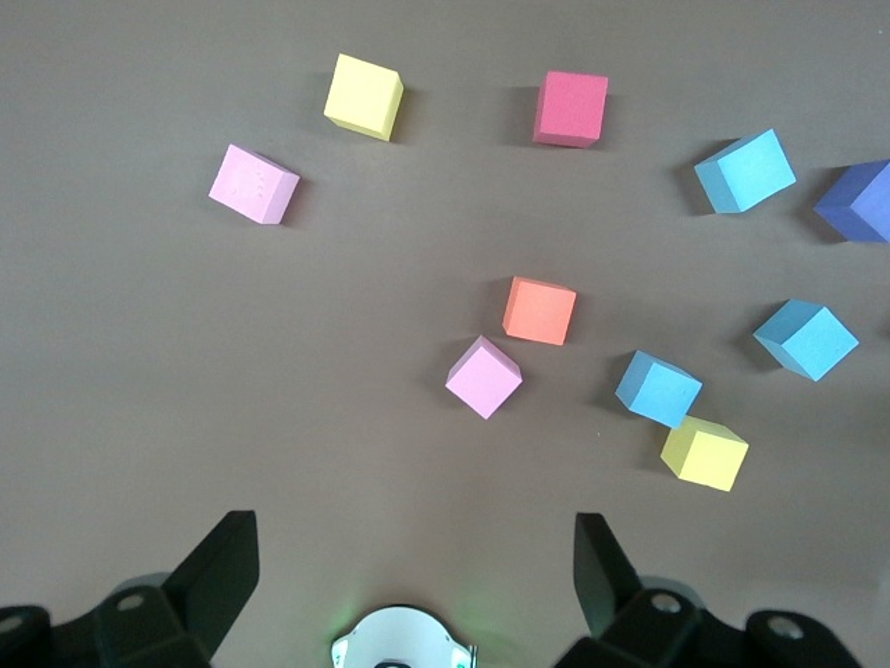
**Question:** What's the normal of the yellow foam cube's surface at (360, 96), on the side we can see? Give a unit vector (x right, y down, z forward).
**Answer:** (-0.02, 0.19, -0.98)

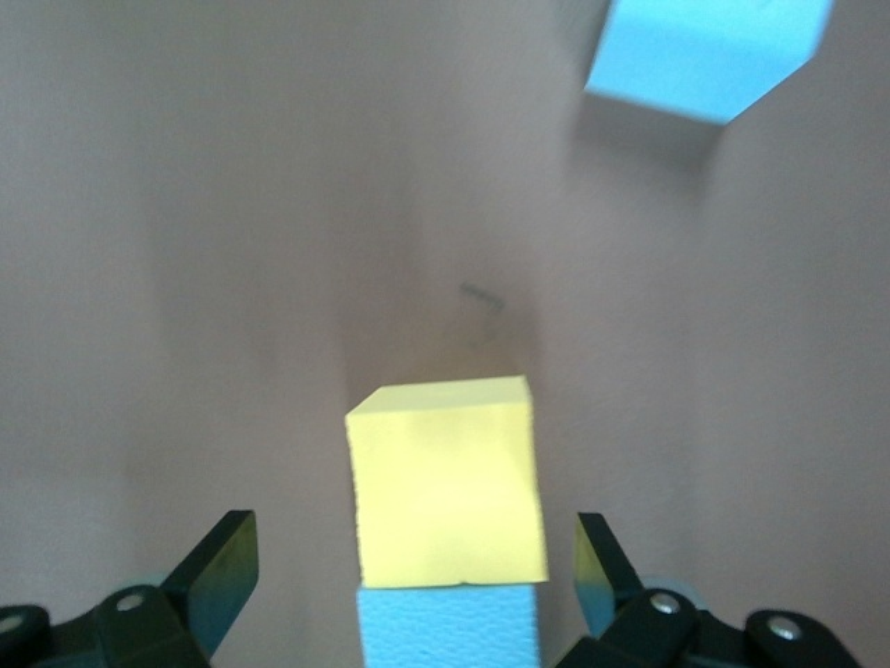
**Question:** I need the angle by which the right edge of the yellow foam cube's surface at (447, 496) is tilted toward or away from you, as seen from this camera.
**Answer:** 5° toward me.

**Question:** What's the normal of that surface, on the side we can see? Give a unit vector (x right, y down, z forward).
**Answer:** (-0.09, 0.06, -0.99)

